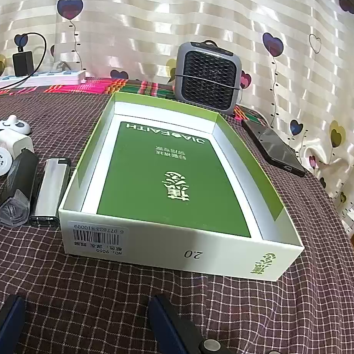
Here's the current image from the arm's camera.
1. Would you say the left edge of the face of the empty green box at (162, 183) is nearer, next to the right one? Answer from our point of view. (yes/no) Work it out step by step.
Normal (right, down, forward): [0.25, -0.82, -0.52]
Result: Yes
